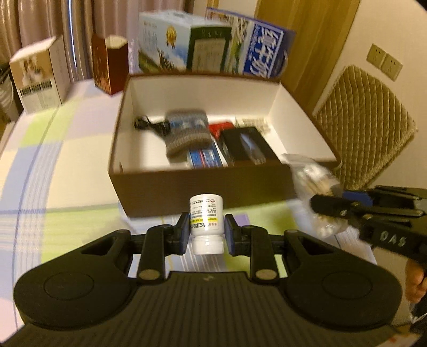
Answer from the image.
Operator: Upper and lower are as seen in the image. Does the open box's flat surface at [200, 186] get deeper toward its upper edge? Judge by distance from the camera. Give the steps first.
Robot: Normal (right, down, forward): x=0.20, y=0.81, z=-0.56
Result: No
